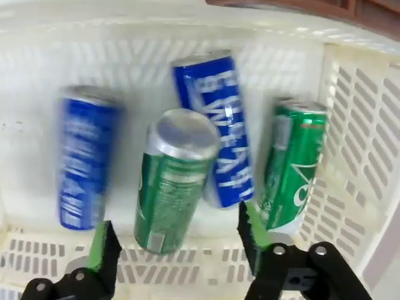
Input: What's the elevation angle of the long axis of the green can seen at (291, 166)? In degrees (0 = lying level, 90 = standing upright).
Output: 3°
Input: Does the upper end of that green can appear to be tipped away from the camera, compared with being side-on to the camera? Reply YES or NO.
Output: NO
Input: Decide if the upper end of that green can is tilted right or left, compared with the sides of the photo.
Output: right
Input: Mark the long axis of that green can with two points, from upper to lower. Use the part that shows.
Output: (301, 100) and (276, 231)
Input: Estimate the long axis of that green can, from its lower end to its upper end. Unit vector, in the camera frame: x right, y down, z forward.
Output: x=0.06, y=-0.94, z=-0.35
